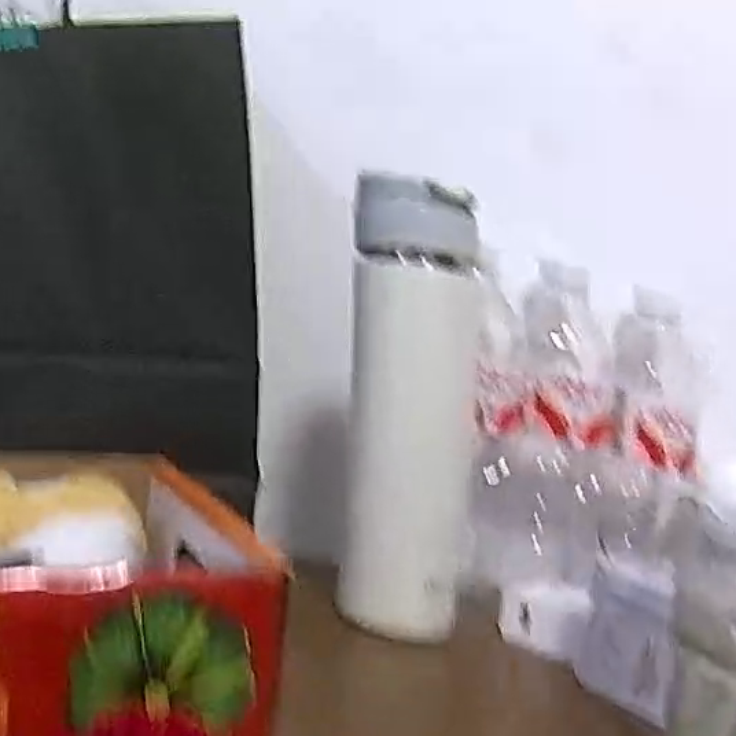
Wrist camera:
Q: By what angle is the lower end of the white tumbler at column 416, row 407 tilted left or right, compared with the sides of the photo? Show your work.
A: Ends: lower column 390, row 637; upper column 424, row 179
Result: Left by 4°
